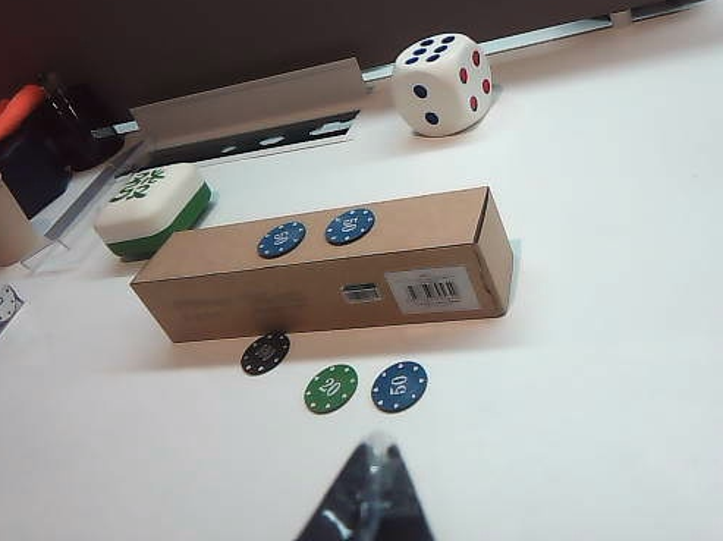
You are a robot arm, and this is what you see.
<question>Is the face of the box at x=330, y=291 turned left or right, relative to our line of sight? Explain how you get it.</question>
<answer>Normal (right, down, forward): (-0.31, 0.65, -0.69)
Result: left</answer>
